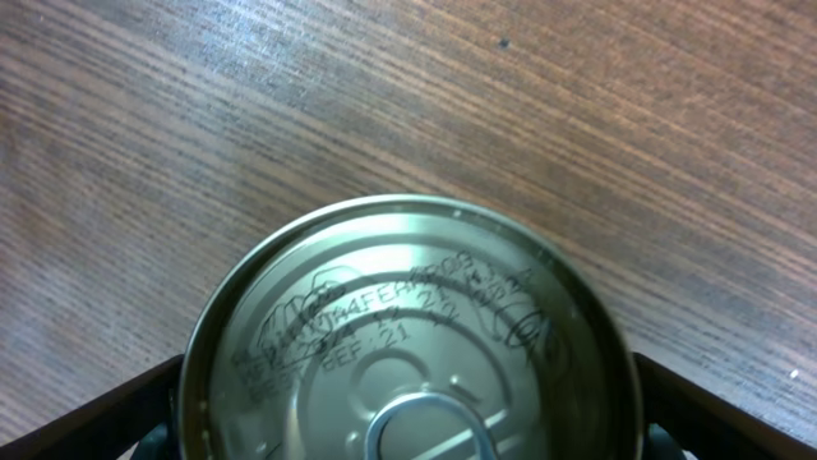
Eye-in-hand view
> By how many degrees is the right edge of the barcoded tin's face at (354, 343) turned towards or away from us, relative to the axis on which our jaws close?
5 deg towards
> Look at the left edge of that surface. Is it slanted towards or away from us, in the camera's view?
Away
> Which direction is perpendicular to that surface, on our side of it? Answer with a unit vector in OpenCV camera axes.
x=-0.09, y=-0.06, z=-0.99
